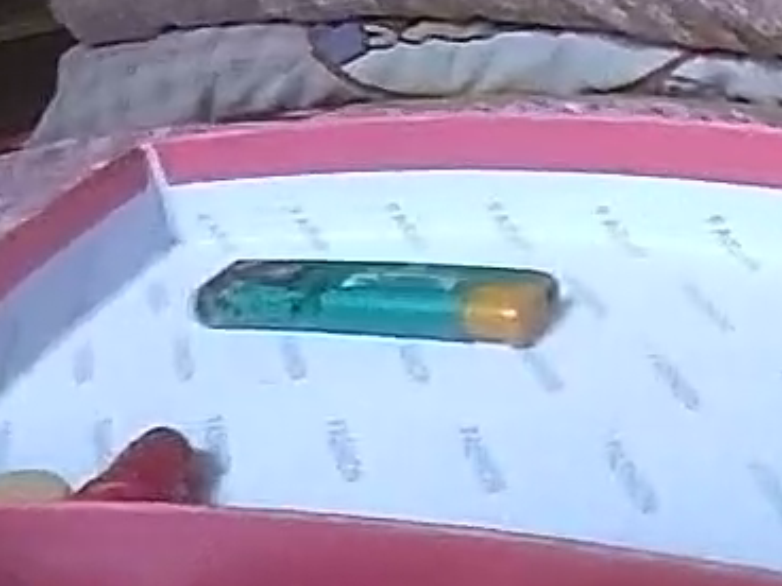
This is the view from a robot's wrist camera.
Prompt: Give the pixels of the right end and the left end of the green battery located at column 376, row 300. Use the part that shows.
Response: column 560, row 318 and column 192, row 294

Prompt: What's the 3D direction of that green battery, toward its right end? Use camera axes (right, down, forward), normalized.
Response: x=0.88, y=0.07, z=-0.47

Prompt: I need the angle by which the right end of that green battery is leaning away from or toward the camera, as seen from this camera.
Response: 29 degrees toward the camera

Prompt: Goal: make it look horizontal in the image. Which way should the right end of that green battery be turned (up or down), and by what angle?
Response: turn it 4 degrees up

